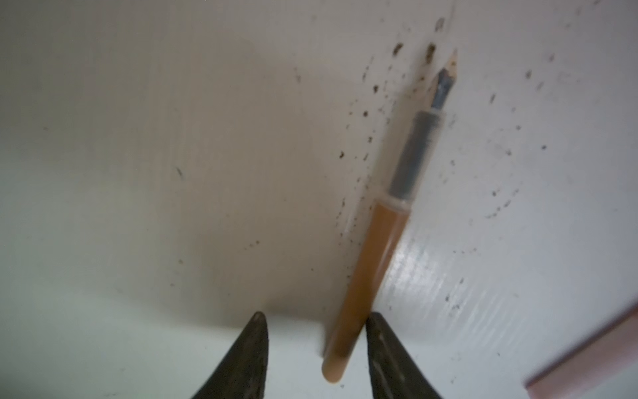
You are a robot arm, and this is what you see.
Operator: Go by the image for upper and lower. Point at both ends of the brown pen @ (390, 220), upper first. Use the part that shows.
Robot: (454, 50) and (328, 381)
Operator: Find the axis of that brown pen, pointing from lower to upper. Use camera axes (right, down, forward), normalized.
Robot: (0.30, -0.93, -0.22)
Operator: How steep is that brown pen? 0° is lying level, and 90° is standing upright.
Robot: 5 degrees
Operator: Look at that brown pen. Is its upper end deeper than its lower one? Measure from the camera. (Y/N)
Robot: N
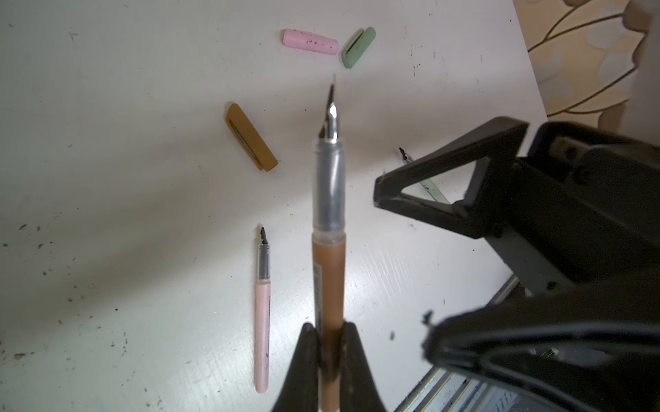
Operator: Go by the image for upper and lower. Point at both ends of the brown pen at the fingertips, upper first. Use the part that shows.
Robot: (329, 84) and (329, 411)
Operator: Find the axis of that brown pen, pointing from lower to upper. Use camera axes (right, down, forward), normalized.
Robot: (0.00, -0.96, -0.28)
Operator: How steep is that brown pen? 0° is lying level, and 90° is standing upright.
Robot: 20 degrees
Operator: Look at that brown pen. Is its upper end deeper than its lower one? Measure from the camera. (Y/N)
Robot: N
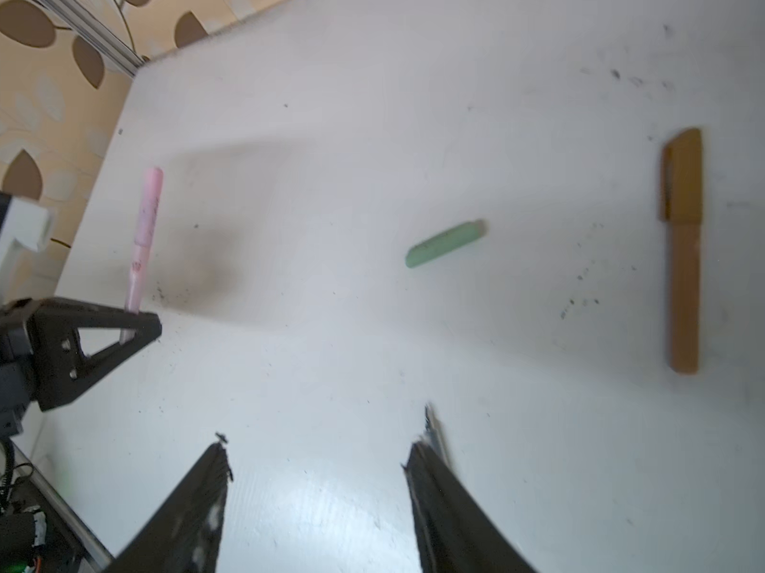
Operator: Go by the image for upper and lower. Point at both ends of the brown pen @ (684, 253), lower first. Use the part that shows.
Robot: (685, 374) and (683, 130)
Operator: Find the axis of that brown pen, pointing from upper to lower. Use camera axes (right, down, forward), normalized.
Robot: (-0.15, 0.97, -0.18)
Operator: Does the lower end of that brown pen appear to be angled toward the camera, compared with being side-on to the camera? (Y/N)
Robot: Y
